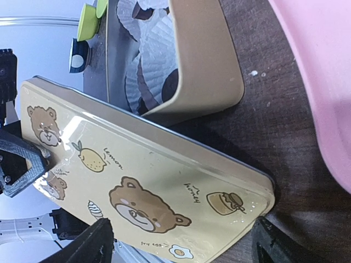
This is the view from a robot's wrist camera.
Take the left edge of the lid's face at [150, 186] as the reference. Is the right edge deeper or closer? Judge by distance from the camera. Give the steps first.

Normal (right, down, forward): [-0.27, 0.39, -0.88]
Result: Closer.

